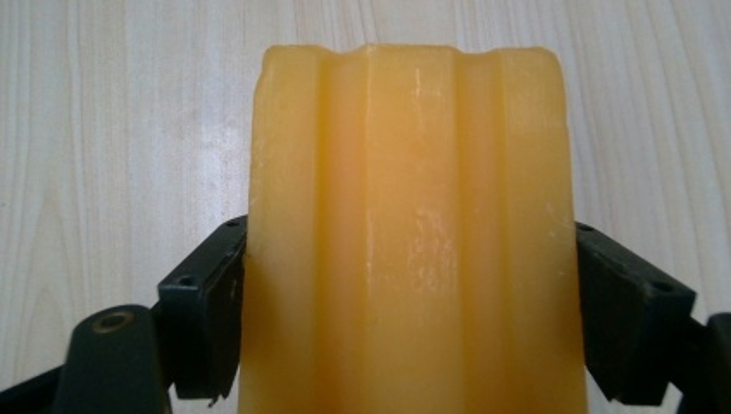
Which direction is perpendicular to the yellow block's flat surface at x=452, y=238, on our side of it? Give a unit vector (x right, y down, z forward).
[0.08, -0.12, -0.99]
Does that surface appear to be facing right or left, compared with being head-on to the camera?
Right
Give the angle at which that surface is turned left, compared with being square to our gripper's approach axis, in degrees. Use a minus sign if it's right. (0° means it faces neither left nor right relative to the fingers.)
-5
